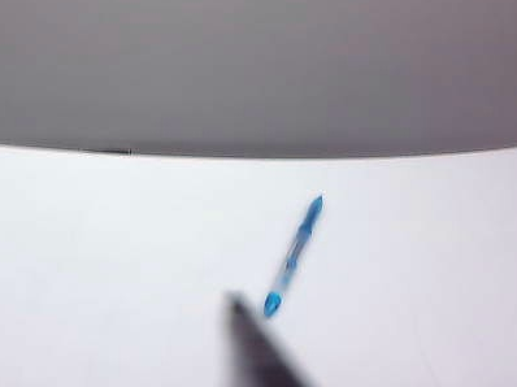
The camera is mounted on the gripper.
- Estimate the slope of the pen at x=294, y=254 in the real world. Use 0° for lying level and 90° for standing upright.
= 0°
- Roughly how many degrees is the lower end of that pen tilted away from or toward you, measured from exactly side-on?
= toward by 46°
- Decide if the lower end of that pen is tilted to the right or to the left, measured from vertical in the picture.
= left
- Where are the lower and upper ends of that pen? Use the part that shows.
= x=266, y=316 and x=320, y=195
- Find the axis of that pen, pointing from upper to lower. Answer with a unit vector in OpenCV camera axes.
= (-0.34, 0.56, -0.75)
